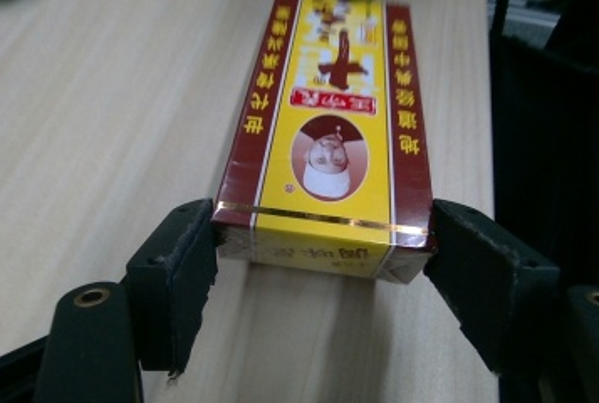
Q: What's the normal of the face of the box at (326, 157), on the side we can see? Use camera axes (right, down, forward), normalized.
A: (0.01, -0.44, -0.90)
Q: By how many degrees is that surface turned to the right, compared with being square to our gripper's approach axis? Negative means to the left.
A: -1
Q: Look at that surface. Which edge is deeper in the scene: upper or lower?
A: the upper edge
